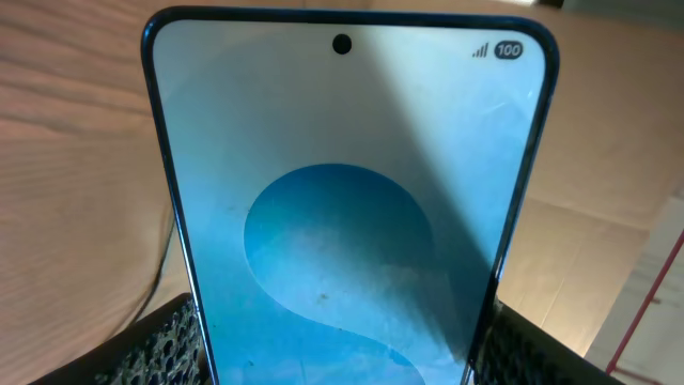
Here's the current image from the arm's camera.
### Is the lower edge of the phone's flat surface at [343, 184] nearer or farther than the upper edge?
Farther.

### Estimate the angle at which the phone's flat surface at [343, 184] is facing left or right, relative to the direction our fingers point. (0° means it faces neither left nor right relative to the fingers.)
Left by 2°.

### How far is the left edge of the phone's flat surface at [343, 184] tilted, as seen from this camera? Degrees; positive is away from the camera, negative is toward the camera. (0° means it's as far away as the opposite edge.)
2

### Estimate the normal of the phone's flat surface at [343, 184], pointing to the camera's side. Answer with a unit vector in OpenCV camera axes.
[-0.04, 0.38, -0.93]

